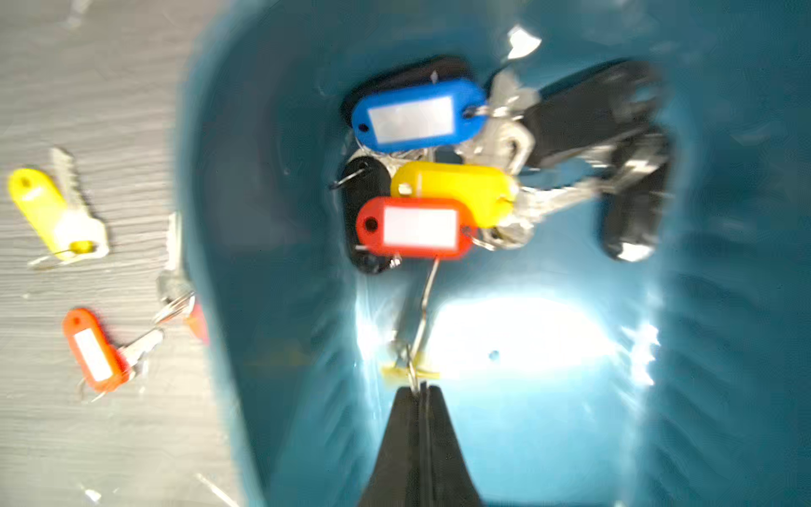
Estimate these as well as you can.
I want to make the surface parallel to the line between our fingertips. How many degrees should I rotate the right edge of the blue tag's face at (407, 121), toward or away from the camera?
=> turn it 7° away from the camera
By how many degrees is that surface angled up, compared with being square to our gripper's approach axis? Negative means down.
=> -9
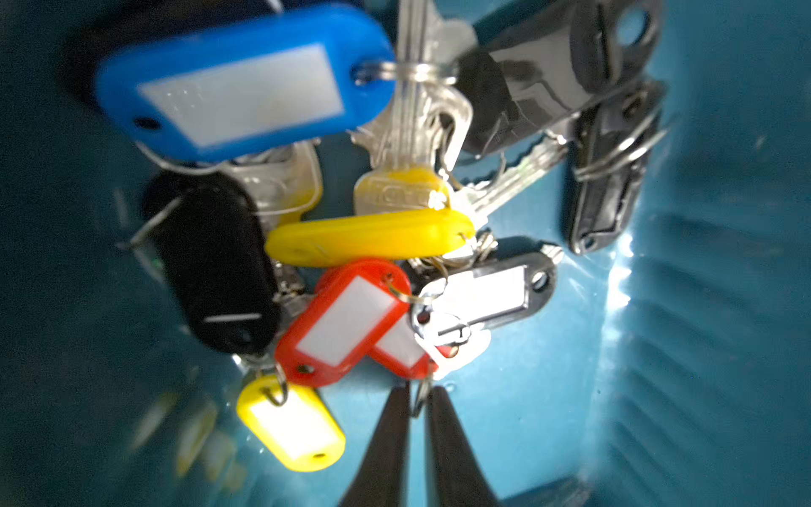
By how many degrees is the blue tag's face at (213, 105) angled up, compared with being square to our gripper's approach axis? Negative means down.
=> -34
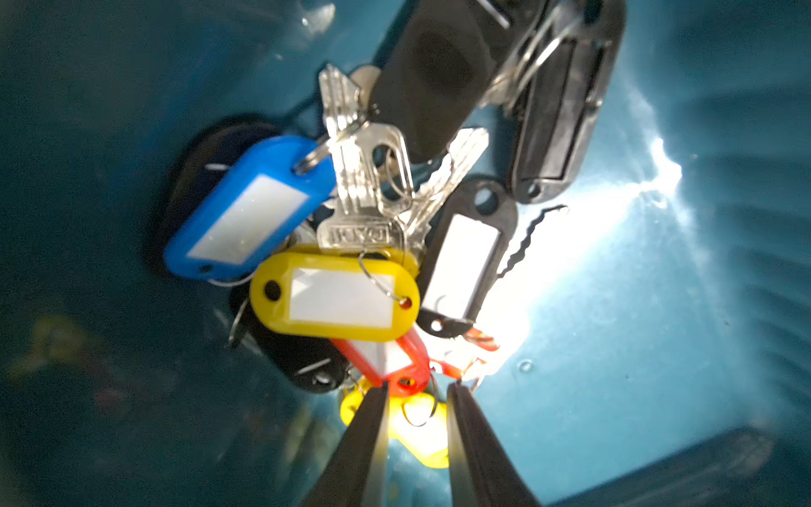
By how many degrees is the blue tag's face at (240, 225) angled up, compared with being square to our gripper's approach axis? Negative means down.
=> -28
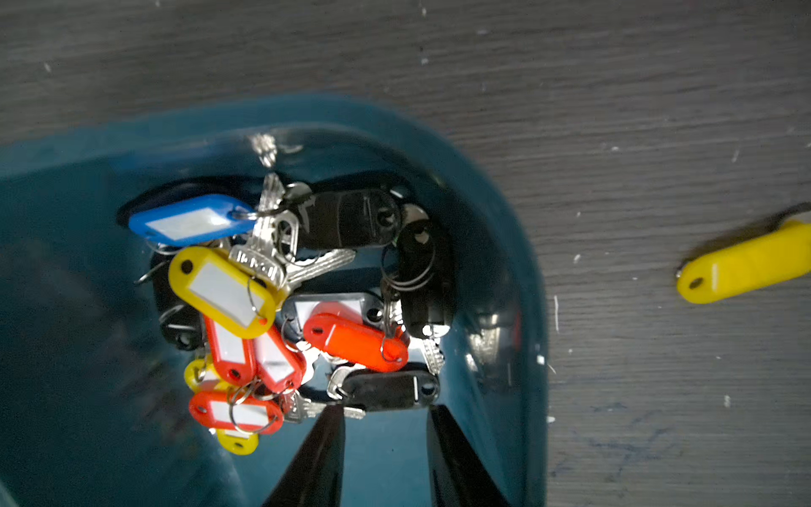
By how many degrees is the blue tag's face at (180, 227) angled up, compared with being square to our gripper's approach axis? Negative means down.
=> -13
